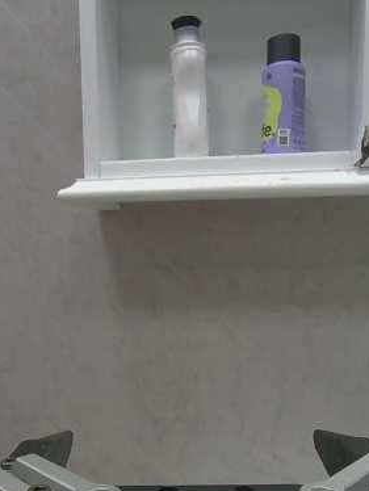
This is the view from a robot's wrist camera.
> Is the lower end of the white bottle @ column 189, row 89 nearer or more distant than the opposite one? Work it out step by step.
Ends: lower column 191, row 156; upper column 186, row 16
Axis, upper to lower (right, down, forward): [0.04, 1.00, -0.07]
Result: nearer
